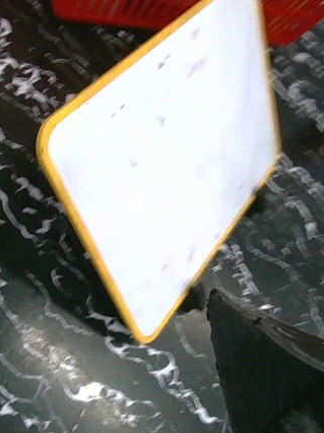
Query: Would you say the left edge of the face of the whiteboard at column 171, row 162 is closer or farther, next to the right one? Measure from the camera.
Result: Closer
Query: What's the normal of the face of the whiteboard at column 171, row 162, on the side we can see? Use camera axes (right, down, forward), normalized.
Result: x=0.81, y=0.13, z=-0.58
